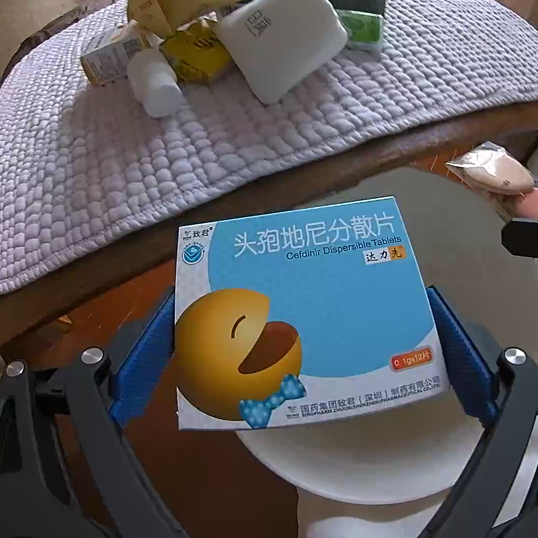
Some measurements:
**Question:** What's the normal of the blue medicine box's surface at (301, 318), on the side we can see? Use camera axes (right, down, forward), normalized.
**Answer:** x=-0.13, y=-0.40, z=-0.91

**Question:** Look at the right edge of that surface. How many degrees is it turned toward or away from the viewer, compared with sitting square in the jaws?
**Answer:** 3° toward

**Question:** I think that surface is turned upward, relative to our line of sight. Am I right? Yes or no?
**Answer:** yes

